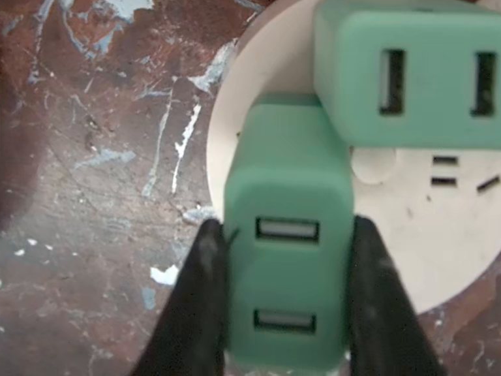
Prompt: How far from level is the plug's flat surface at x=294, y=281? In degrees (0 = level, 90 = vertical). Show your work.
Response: Normal (right, down, forward): [-0.06, 0.44, -0.89]
Up: [-0.03, 0.47, -0.88]
Result: 3 degrees

